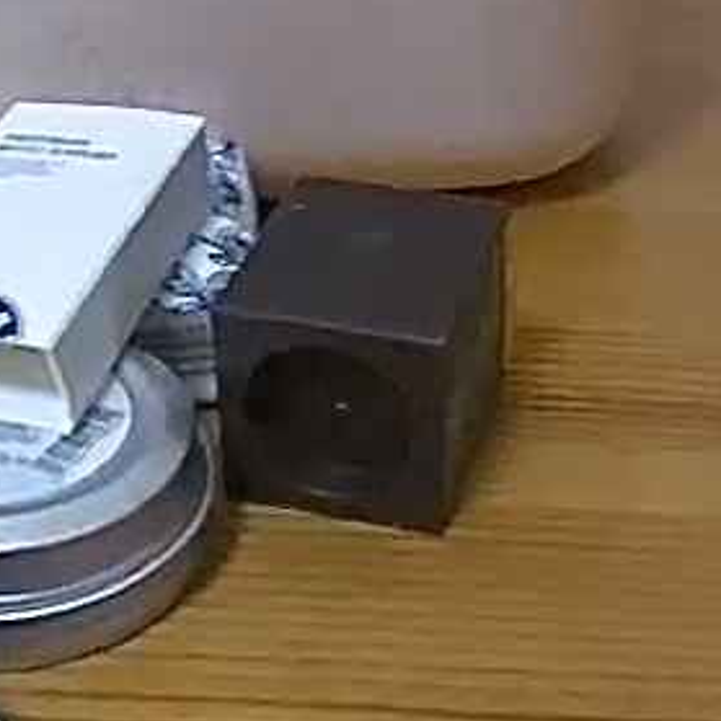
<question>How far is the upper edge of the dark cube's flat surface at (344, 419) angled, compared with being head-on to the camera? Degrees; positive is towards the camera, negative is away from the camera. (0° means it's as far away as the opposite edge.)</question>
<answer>34</answer>
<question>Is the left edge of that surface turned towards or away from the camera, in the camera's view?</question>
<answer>away from the camera</answer>
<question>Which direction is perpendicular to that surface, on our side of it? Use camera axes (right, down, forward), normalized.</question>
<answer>x=-0.25, y=0.52, z=-0.82</answer>
